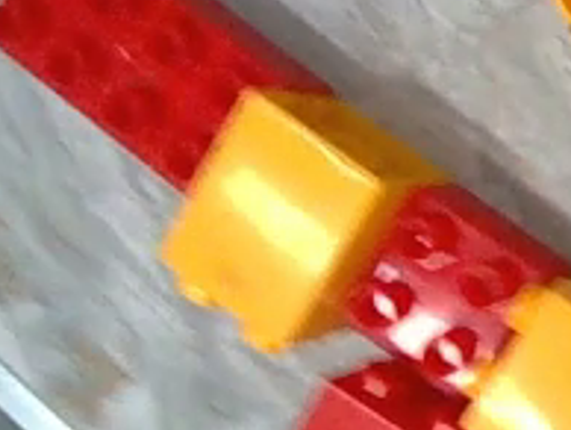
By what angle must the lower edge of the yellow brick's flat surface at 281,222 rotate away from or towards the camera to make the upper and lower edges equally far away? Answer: turn it 4° towards the camera
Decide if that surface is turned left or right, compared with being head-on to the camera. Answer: left
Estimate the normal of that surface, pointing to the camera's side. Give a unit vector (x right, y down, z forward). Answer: (-0.52, 0.05, -0.85)
